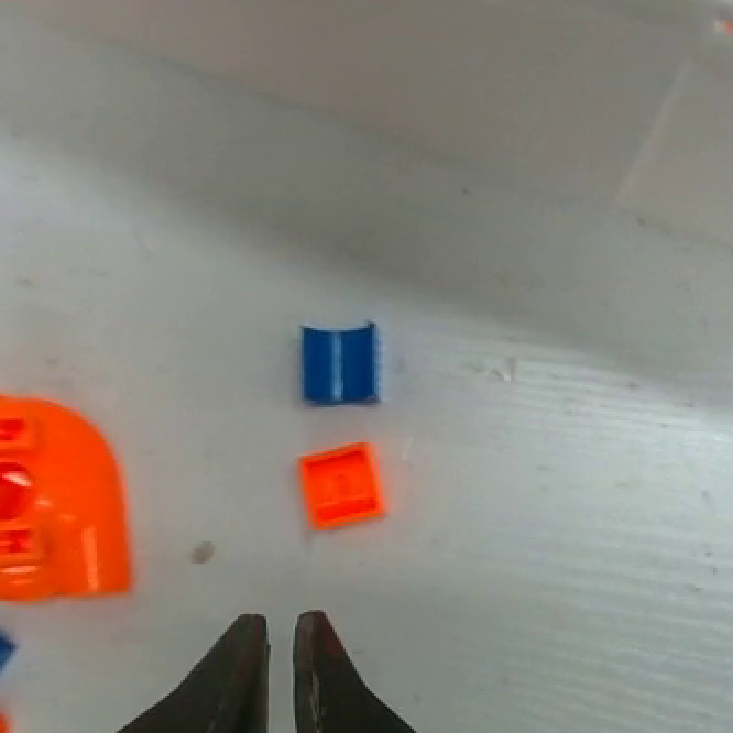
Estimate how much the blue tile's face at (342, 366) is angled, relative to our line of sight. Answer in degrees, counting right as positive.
-7
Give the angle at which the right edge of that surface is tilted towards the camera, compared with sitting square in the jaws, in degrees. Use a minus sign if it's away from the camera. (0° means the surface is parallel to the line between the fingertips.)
9
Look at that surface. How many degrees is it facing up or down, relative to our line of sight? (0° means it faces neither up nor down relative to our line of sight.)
13 degrees up.
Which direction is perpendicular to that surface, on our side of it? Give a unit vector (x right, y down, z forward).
[-0.10, -0.22, -0.97]
